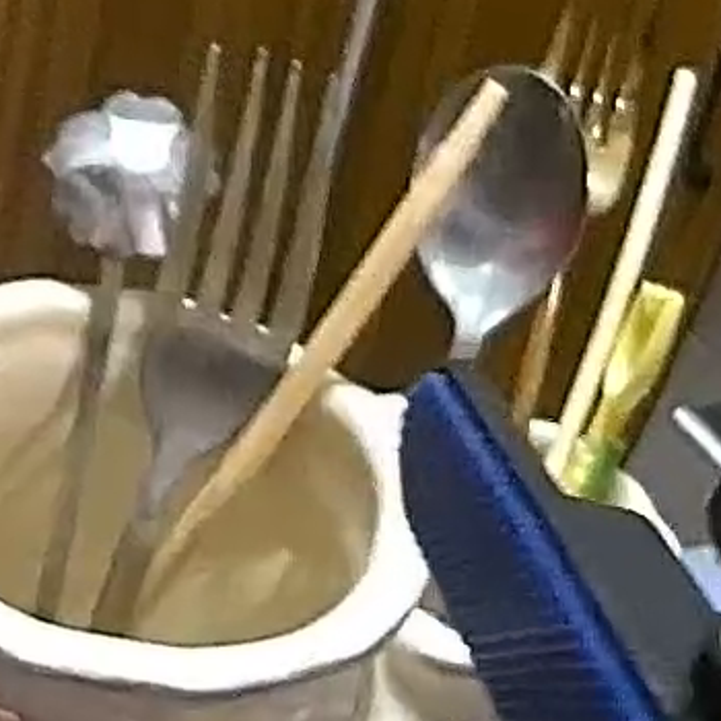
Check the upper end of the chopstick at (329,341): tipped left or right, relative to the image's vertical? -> right
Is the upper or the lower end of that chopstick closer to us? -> upper
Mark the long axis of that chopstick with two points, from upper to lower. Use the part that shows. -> (500,83) and (144,589)
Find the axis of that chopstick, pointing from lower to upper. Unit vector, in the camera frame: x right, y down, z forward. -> x=0.57, y=-0.81, z=-0.14
